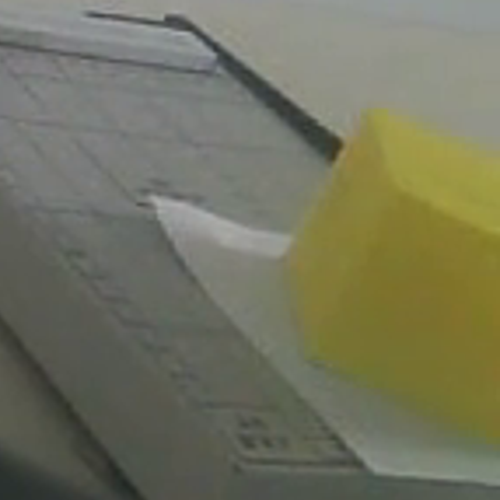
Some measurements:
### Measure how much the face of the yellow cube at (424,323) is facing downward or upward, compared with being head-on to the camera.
Down by 30 degrees

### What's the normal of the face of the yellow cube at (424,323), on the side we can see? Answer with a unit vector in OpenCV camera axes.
(0.02, 0.47, -0.88)

